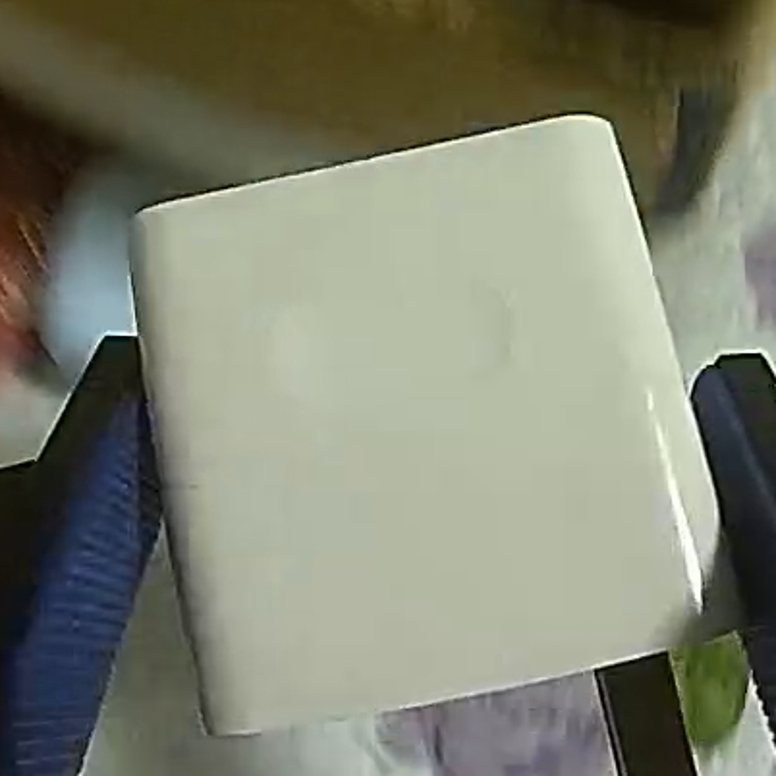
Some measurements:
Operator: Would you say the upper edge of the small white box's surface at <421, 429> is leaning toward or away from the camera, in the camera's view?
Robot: Away from the camera
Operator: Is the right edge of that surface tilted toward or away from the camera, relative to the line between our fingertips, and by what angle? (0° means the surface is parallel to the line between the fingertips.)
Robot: 2° toward the camera
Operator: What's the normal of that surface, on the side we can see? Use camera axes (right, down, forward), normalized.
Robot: x=-0.07, y=-0.29, z=-0.96
